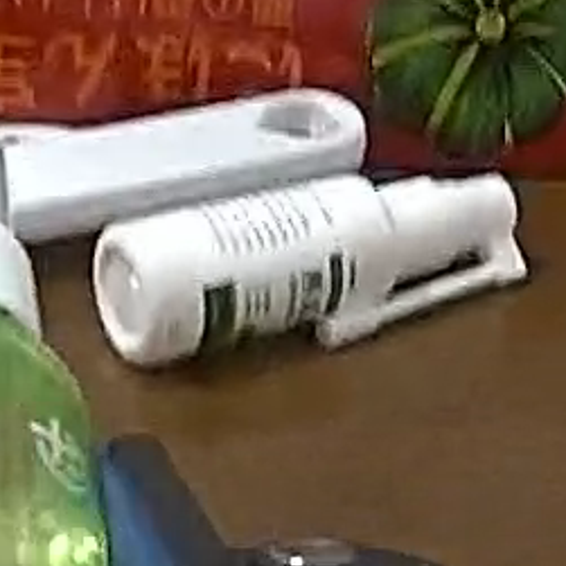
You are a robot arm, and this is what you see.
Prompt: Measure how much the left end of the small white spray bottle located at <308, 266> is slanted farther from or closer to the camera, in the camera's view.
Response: Closer to the camera by 33°

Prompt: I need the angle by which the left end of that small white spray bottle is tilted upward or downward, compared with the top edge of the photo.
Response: Downward by 10°

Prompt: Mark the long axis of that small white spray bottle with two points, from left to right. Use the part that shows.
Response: <95, 303> and <520, 225>

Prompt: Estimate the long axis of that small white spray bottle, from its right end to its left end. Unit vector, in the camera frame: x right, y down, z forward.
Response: (-0.84, 0.15, -0.53)

